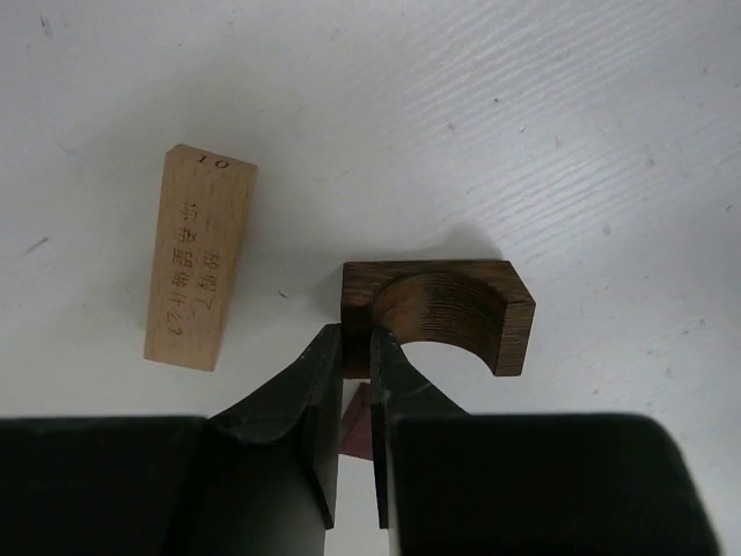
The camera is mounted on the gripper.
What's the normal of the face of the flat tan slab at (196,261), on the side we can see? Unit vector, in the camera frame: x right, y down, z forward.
x=0.06, y=0.48, z=-0.87
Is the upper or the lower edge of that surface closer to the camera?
upper
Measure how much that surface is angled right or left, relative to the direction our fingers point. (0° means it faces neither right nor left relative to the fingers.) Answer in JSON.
{"direction": "right", "degrees": 4}
